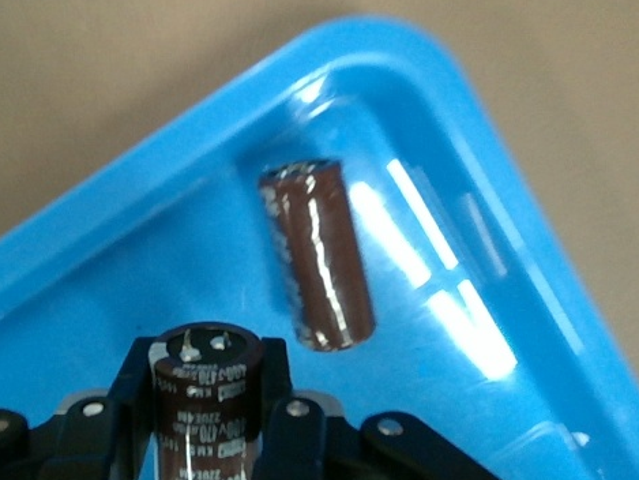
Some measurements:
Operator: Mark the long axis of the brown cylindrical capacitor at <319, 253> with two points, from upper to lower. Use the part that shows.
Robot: <303, 161> and <336, 350>
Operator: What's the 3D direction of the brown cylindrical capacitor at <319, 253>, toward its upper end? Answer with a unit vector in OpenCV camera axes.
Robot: x=-0.16, y=-0.94, z=-0.29
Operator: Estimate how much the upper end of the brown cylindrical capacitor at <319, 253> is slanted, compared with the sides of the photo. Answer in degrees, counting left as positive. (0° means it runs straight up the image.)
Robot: 10
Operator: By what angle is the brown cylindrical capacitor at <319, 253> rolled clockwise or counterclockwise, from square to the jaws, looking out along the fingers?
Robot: 10° counterclockwise
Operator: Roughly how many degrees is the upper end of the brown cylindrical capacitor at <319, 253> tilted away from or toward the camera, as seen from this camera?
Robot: 19° toward the camera
